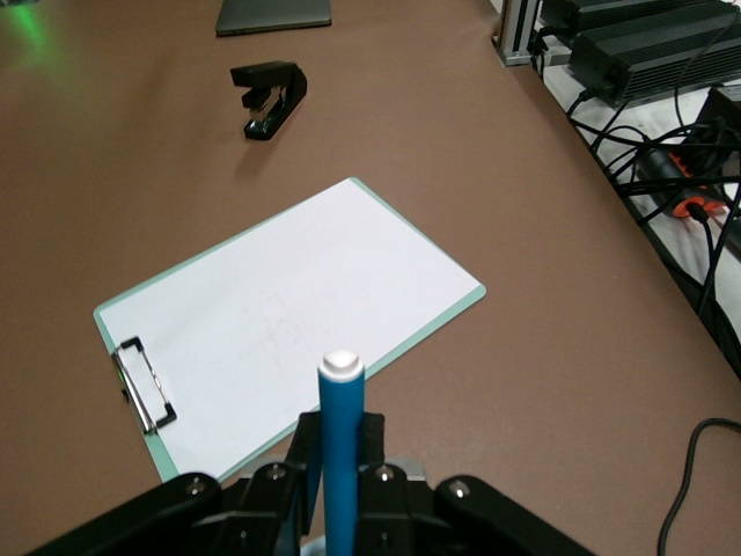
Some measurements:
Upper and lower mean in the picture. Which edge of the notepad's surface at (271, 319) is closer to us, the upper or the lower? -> The lower edge.
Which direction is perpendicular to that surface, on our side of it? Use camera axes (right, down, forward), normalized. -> (-0.05, -0.63, -0.77)
